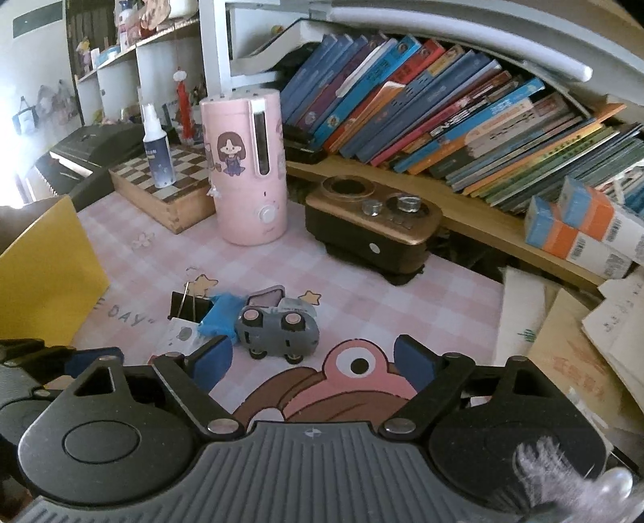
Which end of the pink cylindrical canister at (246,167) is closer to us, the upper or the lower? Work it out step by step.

Ends: upper (241,89); lower (254,244)
Axis, lower to upper (right, down, forward): x=0.04, y=-0.78, z=-0.62
Result: The upper end

